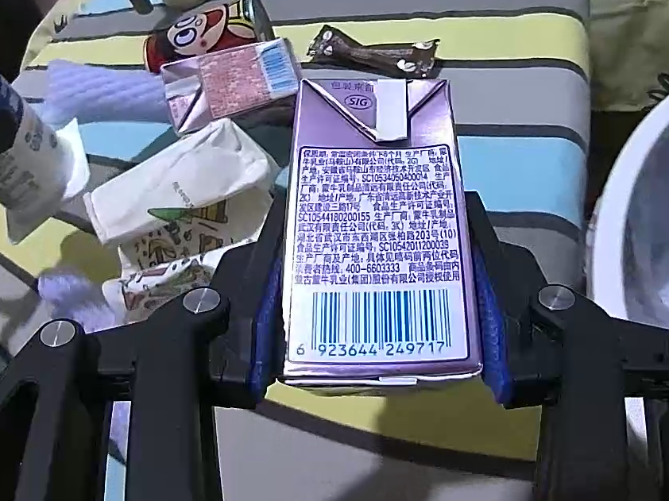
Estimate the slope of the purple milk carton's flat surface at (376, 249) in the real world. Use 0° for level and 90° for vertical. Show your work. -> Normal (right, down, forward): [-0.05, -0.37, -0.93]
Up: [-0.31, -0.49, -0.81]
Result: 18°
